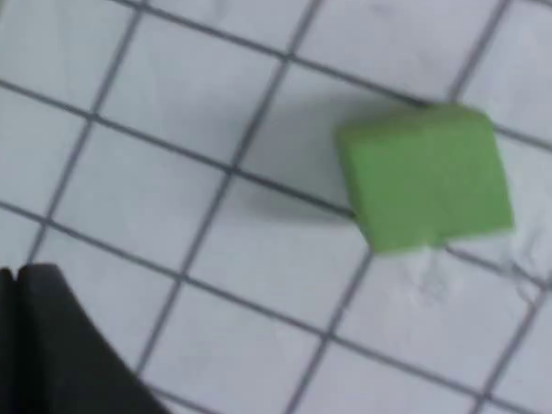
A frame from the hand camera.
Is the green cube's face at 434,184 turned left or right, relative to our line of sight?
right
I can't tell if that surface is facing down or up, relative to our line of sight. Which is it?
down
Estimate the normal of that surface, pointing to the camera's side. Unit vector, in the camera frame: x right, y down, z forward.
x=0.07, y=0.20, z=-0.98
